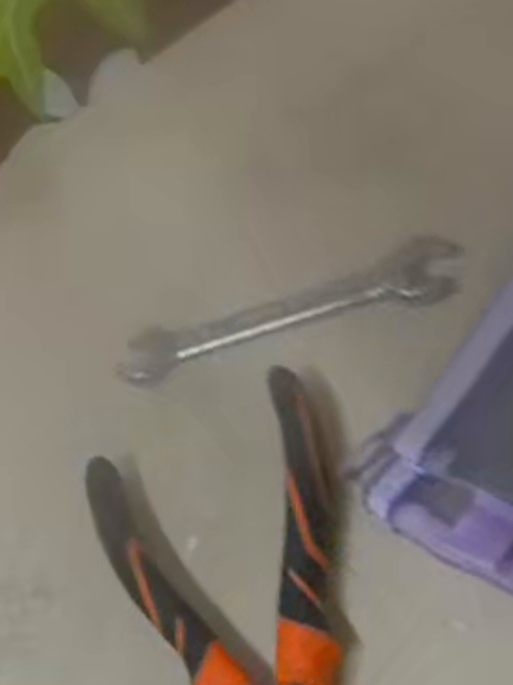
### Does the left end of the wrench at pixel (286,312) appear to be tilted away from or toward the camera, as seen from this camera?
away

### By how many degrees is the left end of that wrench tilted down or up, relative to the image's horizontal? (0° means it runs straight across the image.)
17 degrees down

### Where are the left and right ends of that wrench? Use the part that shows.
(118,365) and (463,257)

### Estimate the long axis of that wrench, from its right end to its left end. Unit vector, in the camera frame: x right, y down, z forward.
[-0.93, 0.29, 0.23]

